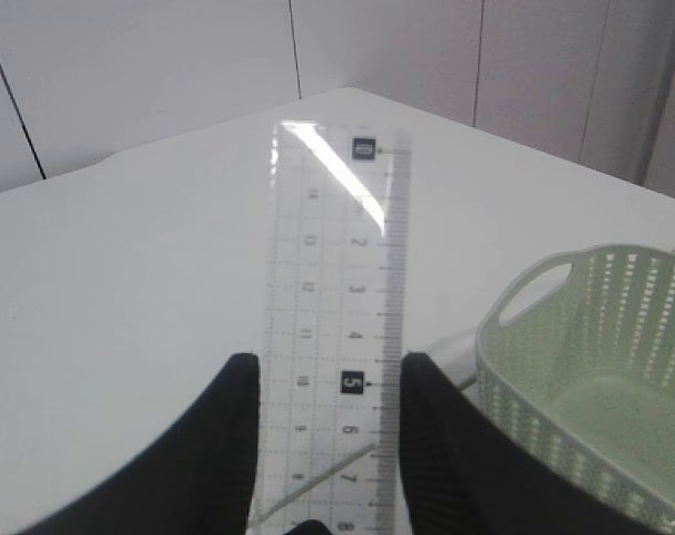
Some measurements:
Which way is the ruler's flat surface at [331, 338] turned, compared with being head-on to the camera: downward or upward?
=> down
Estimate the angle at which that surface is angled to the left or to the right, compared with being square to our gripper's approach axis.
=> 1 degree left
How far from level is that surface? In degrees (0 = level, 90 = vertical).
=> 61 degrees
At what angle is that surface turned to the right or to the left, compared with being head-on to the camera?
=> 0 degrees
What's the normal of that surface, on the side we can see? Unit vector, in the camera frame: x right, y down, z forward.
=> [0.02, 0.11, -0.99]
